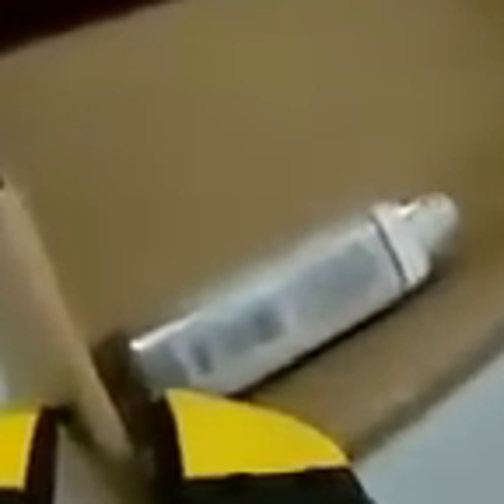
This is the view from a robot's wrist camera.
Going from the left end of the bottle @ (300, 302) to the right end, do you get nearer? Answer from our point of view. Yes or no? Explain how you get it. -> Ends: right (459, 213); left (134, 380)
Axis, left to right (right, down, forward): x=0.81, y=-0.36, z=0.46
Result: No
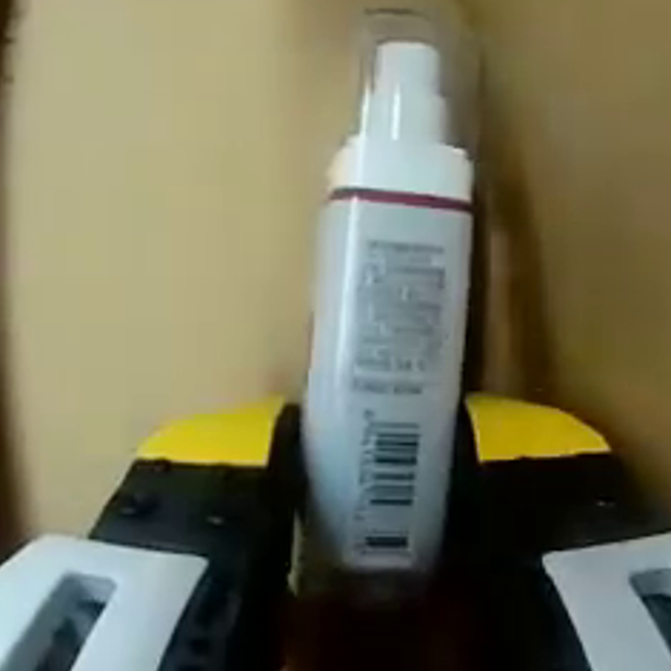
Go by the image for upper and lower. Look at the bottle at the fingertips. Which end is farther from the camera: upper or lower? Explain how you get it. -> Ends: lower (364, 581); upper (413, 38)
Axis, upper to lower (right, down, forward): x=-0.11, y=0.99, z=-0.11
Result: Upper
